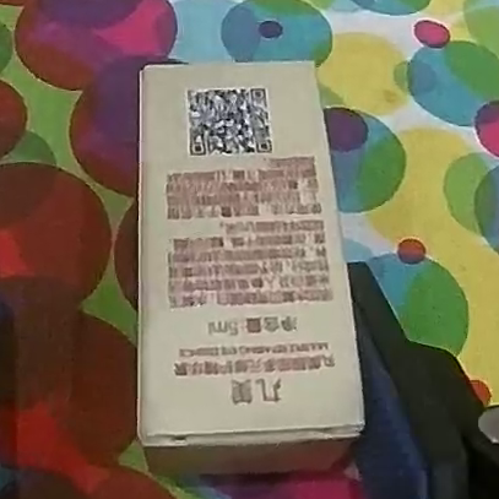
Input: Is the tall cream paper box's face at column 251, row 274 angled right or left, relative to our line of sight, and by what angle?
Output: 4° right.
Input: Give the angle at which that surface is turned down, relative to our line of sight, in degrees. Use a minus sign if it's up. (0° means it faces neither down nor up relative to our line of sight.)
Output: -20
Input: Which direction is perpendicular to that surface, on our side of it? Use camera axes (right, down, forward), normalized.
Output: x=0.06, y=-0.36, z=-0.93
